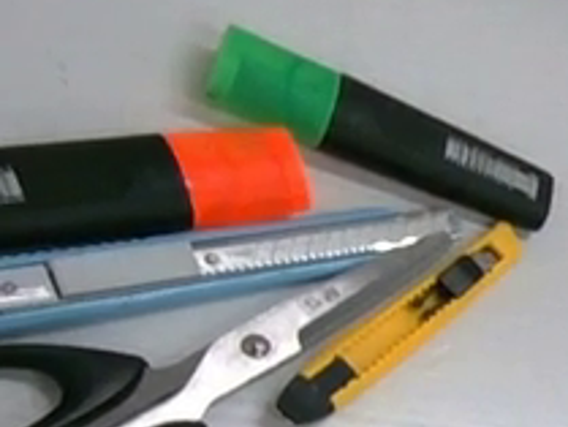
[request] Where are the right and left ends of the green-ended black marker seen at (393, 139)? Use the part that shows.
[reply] (549, 210) and (214, 57)
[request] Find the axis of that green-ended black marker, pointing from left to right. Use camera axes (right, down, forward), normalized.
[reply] x=0.92, y=0.37, z=0.12
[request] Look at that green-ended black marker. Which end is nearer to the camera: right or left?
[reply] left
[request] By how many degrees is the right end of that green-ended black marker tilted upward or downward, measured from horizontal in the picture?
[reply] down by 24 deg
